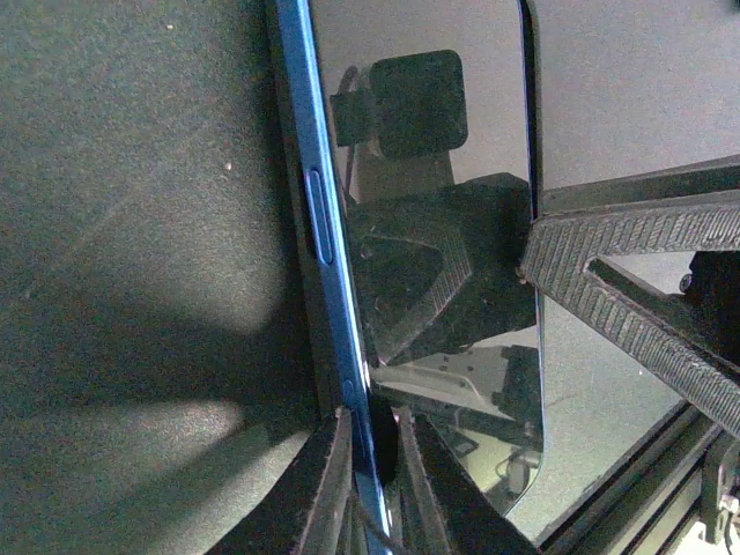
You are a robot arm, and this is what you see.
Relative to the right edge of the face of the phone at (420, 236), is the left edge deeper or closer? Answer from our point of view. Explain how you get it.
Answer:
Normal (right, down, forward): [0.59, 0.04, -0.81]
Result: closer
